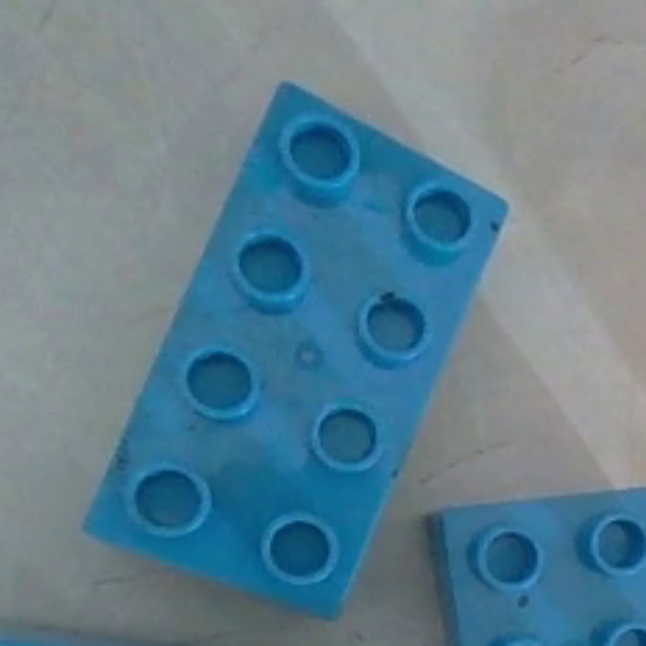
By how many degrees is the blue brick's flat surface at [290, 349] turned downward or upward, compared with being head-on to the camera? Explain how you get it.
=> Normal (right, down, forward): [0.03, -0.18, -0.98]
Result: Upward by 9°
